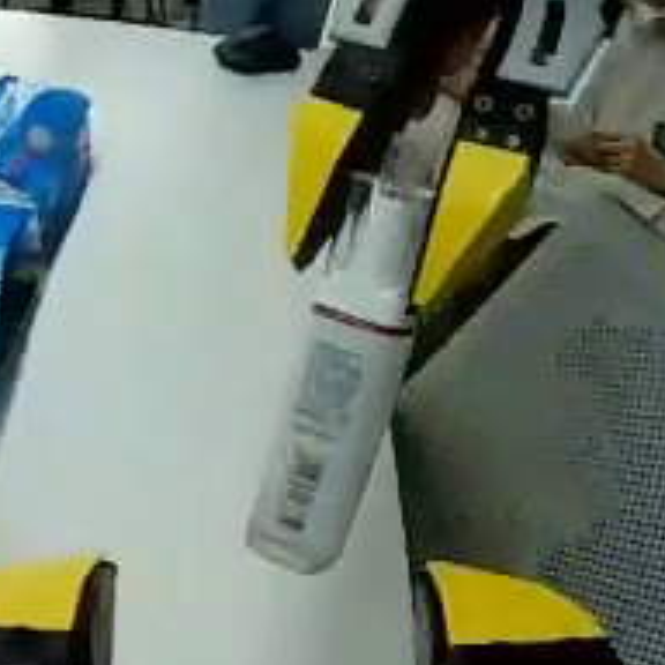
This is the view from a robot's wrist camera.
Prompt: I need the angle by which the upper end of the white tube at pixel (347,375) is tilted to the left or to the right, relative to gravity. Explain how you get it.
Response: Ends: upper (400,182); lower (288,567)
Axis, lower to upper (right, down, forward): x=0.26, y=-0.94, z=-0.21
Up: x=0.22, y=-0.73, z=-0.65
Result: 3 degrees to the left

